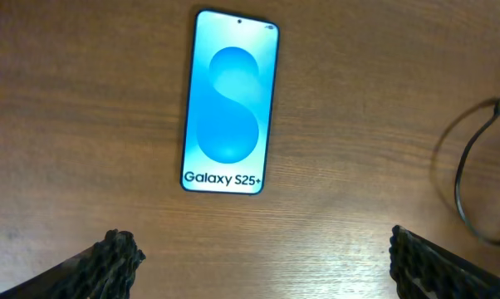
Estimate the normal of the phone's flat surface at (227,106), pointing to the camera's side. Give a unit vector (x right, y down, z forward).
(0.18, 0.06, -0.98)
